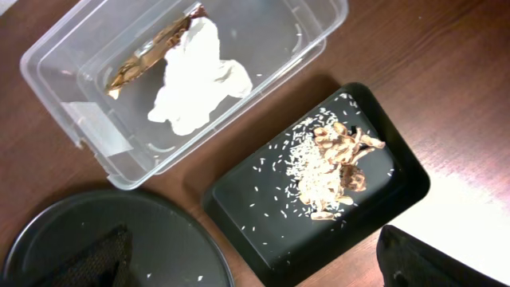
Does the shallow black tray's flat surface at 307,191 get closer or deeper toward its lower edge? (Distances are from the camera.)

Deeper

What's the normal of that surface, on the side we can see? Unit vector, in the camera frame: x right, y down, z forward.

(-0.04, 0.09, -0.99)

